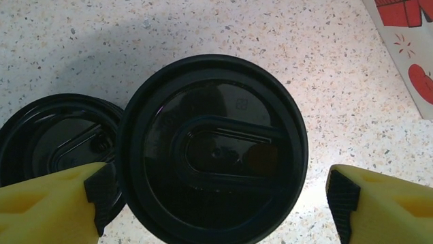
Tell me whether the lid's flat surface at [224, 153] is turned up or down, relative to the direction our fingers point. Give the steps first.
Normal (right, down, forward): [0.07, 0.07, -1.00]
Fingers: [0.01, -0.59, 0.81]
Result: Up.
